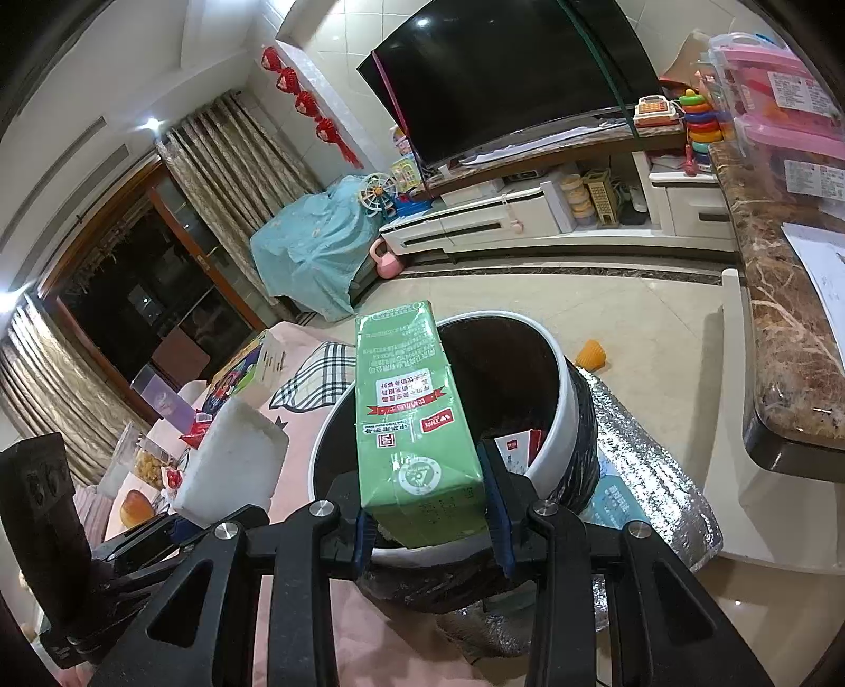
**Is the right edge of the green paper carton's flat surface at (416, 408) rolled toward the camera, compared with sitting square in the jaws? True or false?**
true

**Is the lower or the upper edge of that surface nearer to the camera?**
the lower edge

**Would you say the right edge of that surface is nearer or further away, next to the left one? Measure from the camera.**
nearer

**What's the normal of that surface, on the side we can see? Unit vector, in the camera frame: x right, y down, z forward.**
[-0.20, -0.73, -0.65]

